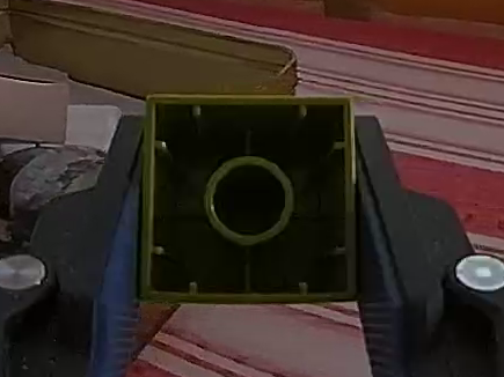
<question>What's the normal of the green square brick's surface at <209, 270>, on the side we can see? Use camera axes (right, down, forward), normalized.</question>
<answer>[-0.10, -0.03, -0.99]</answer>
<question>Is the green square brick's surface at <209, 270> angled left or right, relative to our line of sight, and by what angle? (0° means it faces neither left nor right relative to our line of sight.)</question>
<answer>9 degrees left</answer>
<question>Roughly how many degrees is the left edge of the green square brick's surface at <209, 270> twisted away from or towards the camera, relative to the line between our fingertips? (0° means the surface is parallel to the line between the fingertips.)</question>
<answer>6 degrees away</answer>
